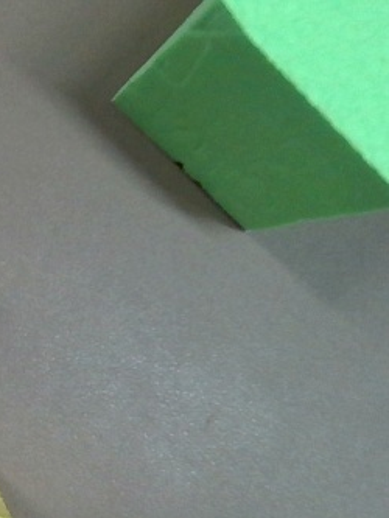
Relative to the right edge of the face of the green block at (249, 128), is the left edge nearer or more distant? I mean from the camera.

more distant

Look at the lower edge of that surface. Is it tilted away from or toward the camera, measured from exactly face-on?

away from the camera

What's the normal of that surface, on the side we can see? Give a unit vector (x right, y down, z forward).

(-0.61, 0.70, -0.36)

